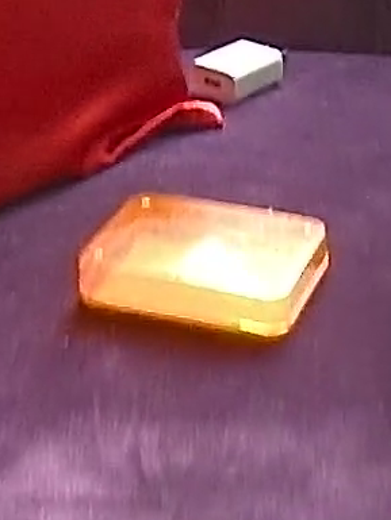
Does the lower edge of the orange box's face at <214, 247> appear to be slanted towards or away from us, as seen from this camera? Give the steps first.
Normal (right, down, forward): (-0.07, -0.80, -0.60)
Result: towards us
